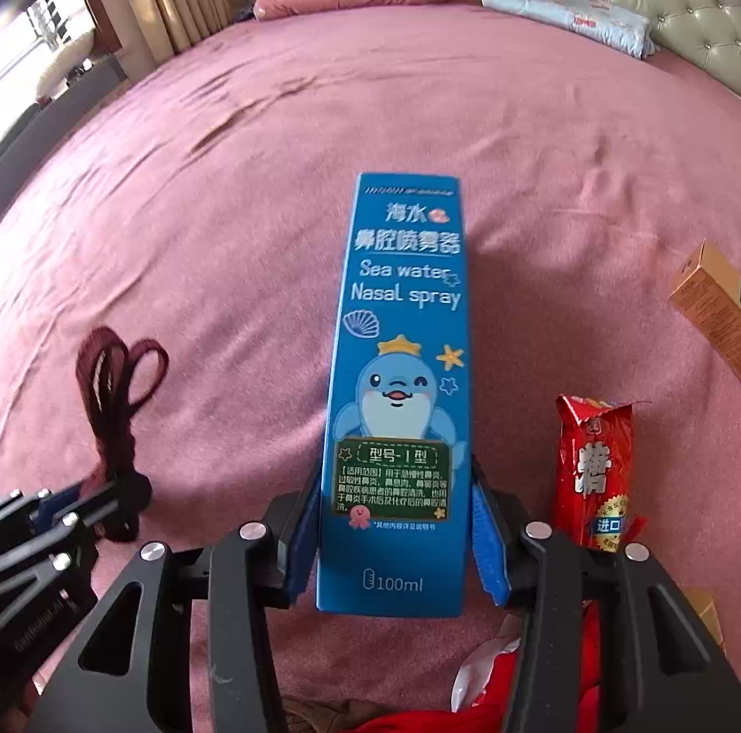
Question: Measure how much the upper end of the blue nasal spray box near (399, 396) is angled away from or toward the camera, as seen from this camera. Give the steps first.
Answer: Ends: upper (412, 174); lower (384, 617)
Axis, lower to upper (right, down, forward): [0.09, -0.94, 0.33]
Result: 23 degrees away from the camera.

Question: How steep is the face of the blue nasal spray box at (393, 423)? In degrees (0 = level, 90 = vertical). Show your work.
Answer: Normal (right, down, forward): [-0.07, -0.34, -0.94]
Up: [-0.14, -0.36, -0.92]
Result: 5 degrees.

